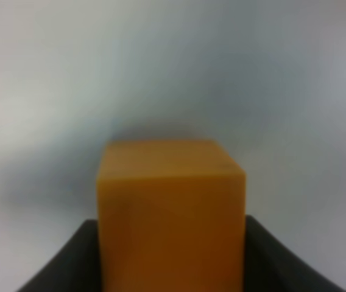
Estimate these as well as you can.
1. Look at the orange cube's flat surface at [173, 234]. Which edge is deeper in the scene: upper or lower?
Lower.
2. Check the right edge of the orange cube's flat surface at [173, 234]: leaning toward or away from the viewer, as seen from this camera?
Away.
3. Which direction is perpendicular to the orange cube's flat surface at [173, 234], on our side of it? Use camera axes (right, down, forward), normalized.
(0.17, 0.19, -0.97)
